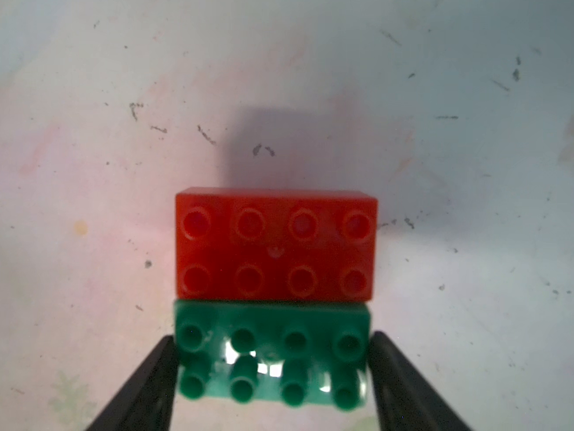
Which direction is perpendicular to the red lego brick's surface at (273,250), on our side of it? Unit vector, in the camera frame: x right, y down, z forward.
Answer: (0.05, 0.23, -0.97)
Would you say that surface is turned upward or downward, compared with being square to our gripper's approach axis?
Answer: up
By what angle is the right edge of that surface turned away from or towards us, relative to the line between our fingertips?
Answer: towards by 1°
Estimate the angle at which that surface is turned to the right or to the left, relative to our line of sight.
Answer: right by 1°
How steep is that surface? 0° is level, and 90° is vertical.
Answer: 2°
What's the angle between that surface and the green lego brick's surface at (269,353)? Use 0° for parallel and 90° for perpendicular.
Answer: 1°
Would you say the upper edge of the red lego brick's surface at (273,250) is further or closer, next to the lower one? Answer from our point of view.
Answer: closer
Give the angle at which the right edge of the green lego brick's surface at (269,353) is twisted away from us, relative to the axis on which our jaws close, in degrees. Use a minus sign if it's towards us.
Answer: -1
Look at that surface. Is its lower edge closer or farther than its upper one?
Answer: farther
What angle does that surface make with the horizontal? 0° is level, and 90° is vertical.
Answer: 2°
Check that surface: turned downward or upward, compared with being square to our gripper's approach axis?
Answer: up
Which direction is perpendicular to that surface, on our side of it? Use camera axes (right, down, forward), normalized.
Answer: (0.04, 0.26, -0.97)
